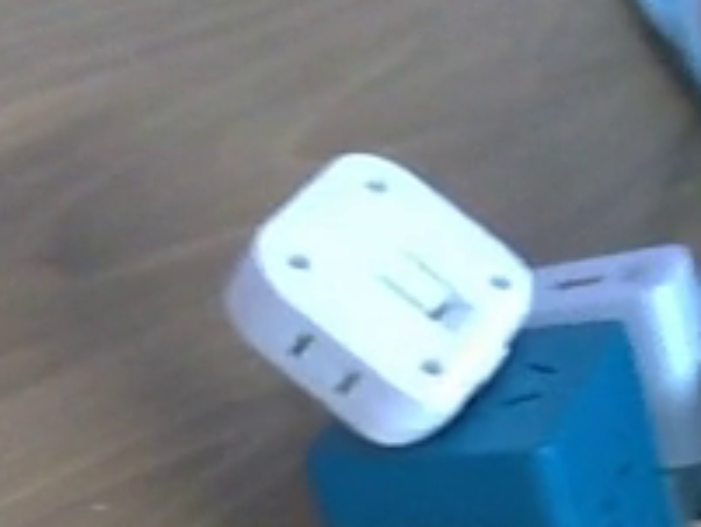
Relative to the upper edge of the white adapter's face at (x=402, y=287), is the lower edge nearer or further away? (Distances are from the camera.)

nearer

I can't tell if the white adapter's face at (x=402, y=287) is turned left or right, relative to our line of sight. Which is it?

right

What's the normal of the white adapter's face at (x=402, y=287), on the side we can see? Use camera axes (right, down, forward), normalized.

x=0.40, y=-0.58, z=-0.71

